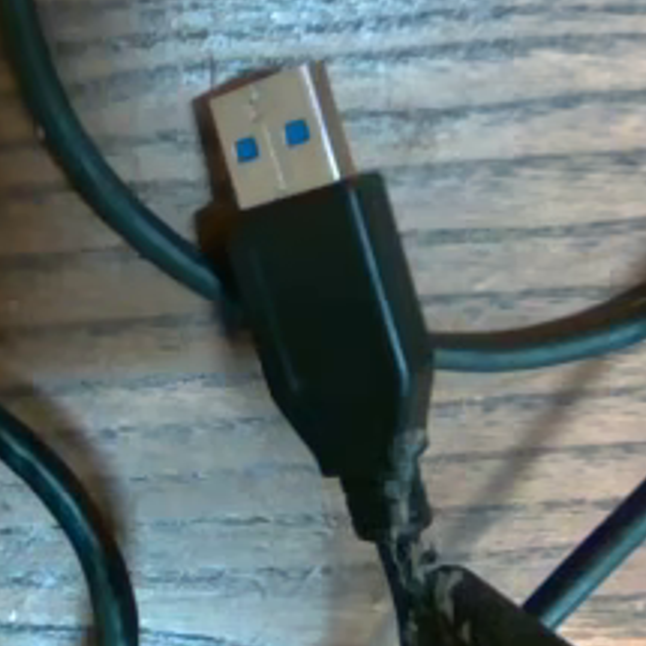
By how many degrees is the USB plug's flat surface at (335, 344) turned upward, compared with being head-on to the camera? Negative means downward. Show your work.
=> Normal (right, down, forward): [-0.10, 0.25, -0.96]
Result: -15
